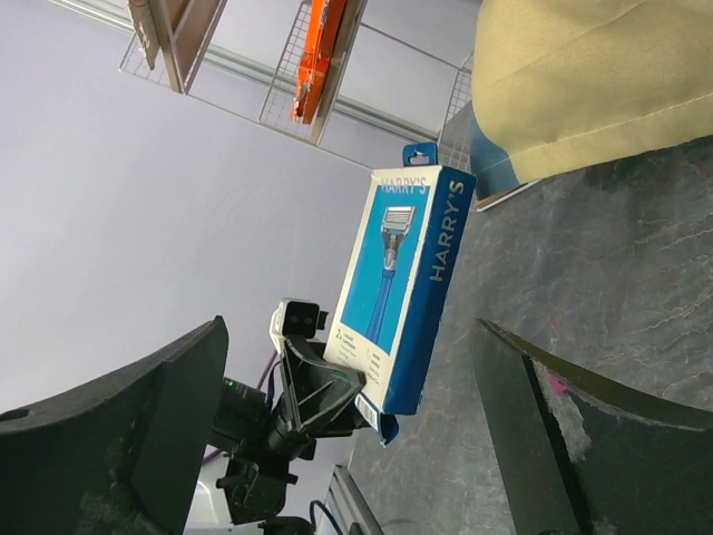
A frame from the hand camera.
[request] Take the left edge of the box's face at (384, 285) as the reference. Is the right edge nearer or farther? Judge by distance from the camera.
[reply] nearer
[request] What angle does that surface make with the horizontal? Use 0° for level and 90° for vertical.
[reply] 18°
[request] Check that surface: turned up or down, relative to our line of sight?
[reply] up
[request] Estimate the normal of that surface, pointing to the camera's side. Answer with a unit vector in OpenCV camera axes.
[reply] x=-0.87, y=-0.17, z=-0.46
